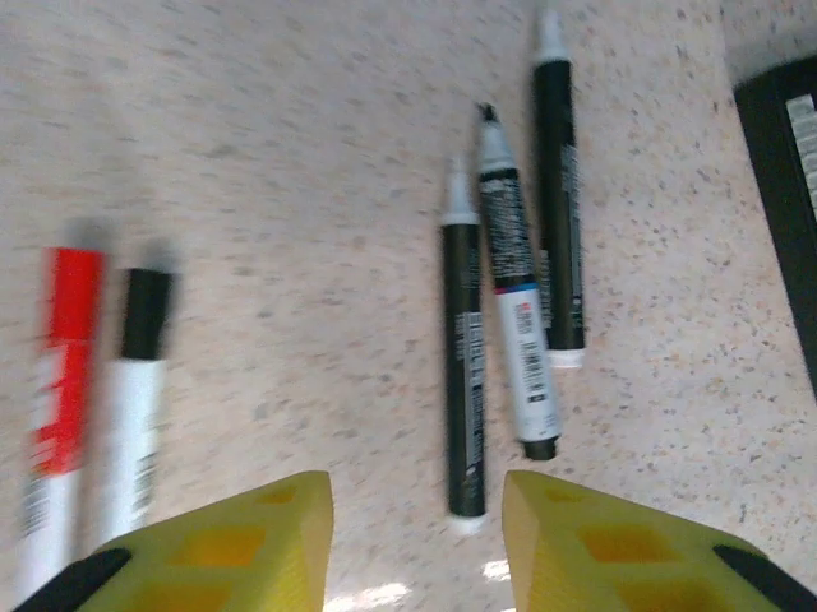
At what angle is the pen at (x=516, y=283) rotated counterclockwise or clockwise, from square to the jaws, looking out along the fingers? 10° counterclockwise
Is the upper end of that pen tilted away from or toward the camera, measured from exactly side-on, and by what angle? 0°
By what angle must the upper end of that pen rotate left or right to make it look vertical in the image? turn it 9° right
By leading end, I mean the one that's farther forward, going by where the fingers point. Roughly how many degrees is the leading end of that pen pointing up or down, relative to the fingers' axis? 65° up
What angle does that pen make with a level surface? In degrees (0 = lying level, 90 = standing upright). 1°
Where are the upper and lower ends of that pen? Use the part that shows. (x=487, y=104) and (x=544, y=459)
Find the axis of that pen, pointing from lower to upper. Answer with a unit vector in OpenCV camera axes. (-0.16, -0.99, -0.01)
